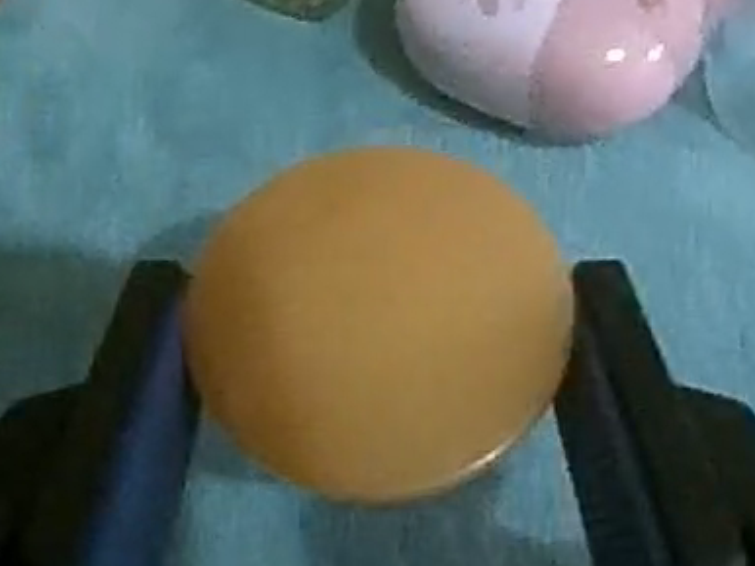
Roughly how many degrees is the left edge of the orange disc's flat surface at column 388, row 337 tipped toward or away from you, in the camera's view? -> 2 degrees away.
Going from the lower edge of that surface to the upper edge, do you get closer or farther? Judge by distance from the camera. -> Farther.
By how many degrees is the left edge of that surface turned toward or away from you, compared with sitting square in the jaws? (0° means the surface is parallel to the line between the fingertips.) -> 3 degrees away.
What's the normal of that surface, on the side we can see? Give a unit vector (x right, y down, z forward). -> (-0.04, -0.38, -0.92)
